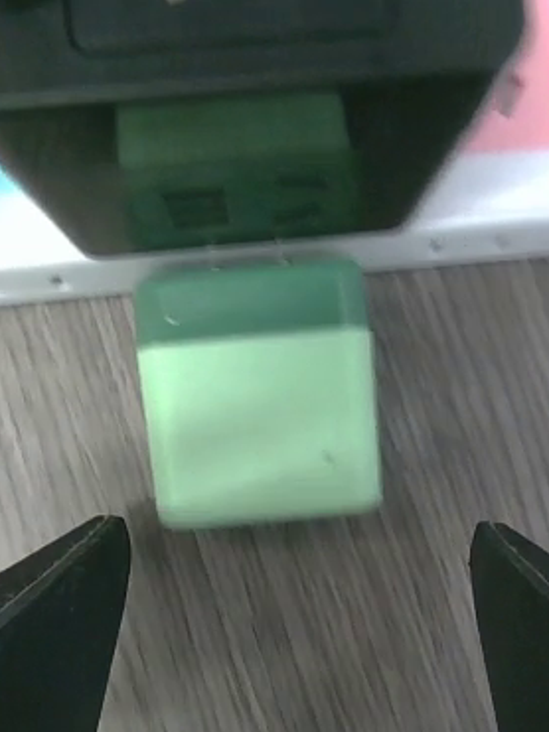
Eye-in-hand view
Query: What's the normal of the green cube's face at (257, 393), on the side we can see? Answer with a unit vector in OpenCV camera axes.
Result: x=0.00, y=-0.07, z=-1.00
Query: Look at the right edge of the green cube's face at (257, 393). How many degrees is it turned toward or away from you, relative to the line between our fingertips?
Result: Away from me by 2°.
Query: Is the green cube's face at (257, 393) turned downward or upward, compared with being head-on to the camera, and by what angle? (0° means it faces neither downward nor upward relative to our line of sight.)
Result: Upward by 2°.
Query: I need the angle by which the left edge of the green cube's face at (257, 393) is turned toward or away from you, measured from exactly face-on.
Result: Away from me by 2°.
